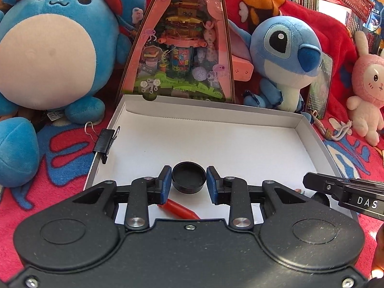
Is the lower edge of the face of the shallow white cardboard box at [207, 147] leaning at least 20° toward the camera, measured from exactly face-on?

yes

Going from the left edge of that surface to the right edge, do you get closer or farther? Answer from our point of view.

farther

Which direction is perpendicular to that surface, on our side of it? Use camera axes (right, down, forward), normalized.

[0.17, -0.66, -0.73]

